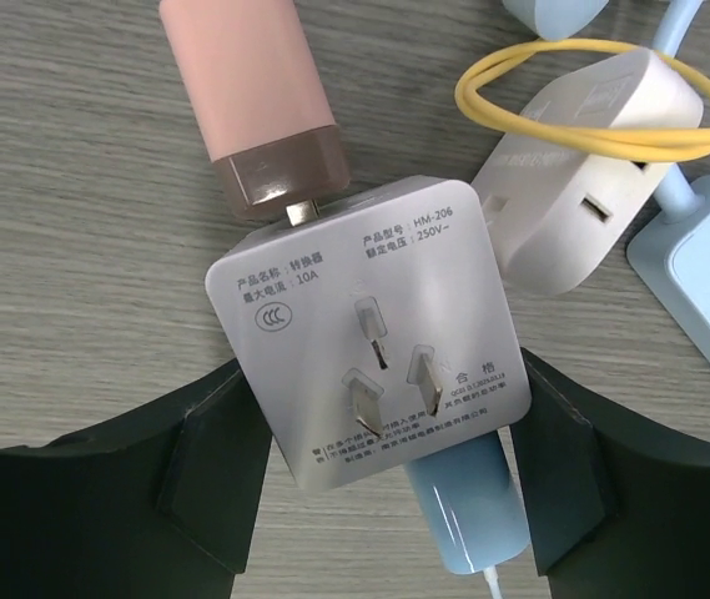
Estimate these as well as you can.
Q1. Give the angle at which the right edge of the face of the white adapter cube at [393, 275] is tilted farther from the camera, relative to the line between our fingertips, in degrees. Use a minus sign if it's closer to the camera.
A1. 6

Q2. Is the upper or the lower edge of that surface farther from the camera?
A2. Lower

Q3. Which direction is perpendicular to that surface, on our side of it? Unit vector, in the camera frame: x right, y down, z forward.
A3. (0.01, 0.21, -0.98)

